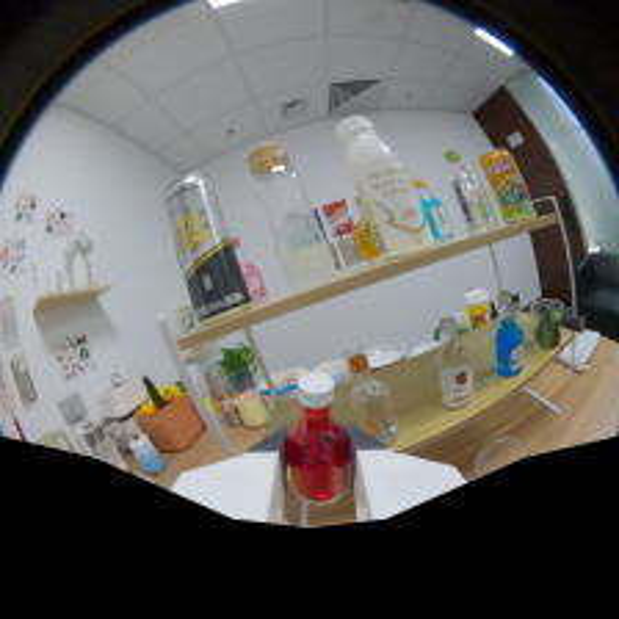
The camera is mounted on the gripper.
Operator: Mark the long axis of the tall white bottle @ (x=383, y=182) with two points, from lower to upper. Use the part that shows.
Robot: (x=414, y=251) and (x=345, y=119)
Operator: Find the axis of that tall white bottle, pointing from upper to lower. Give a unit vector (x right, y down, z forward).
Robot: [0.35, 0.93, 0.03]
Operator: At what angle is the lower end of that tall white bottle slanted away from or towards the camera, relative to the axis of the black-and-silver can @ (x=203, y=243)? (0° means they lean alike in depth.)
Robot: Towards by 3 deg.
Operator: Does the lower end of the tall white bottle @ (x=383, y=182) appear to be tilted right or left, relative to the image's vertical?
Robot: Right.
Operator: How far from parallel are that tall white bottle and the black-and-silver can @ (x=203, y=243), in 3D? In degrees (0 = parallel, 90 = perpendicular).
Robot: 5 deg.
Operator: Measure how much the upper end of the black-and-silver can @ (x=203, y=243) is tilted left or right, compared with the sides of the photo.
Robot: Left by 15 deg.
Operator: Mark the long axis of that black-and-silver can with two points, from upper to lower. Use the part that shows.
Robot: (x=187, y=174) and (x=225, y=312)
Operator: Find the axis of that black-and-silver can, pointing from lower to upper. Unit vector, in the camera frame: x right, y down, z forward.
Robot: [-0.32, -0.94, -0.11]
